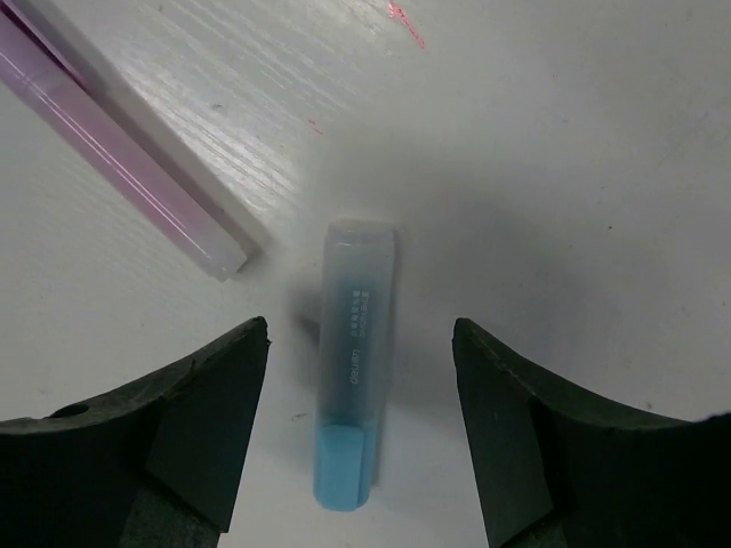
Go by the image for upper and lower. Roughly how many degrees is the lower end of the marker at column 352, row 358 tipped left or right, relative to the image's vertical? 4 degrees left
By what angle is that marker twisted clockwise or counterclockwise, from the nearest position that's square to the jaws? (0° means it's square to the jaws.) 5 degrees clockwise
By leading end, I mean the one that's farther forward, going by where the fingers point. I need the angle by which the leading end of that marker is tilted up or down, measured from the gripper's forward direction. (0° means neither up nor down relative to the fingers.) 53 degrees up
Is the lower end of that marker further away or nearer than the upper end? Further away
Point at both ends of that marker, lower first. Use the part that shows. column 342, row 511 and column 360, row 221
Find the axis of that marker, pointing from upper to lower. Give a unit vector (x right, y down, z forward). (-0.06, 0.97, 0.24)
